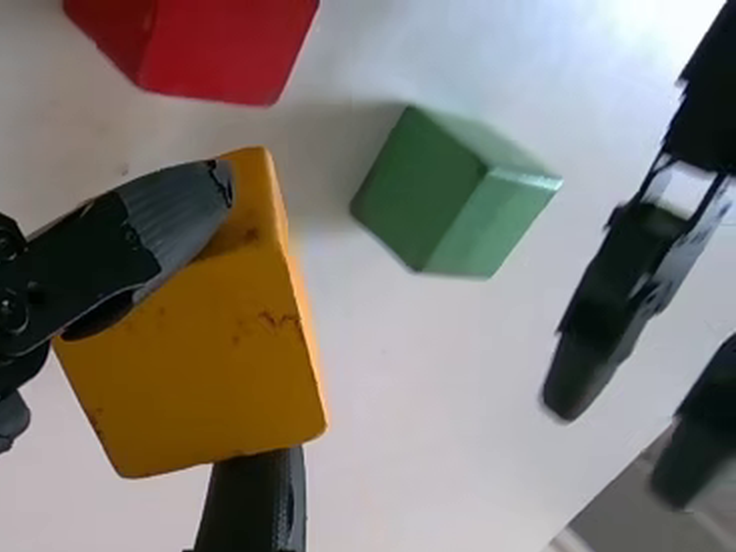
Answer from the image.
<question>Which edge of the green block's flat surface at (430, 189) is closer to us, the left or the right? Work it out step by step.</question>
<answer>Normal (right, down, forward): x=-0.53, y=-0.08, z=-0.84
Result: Right.</answer>
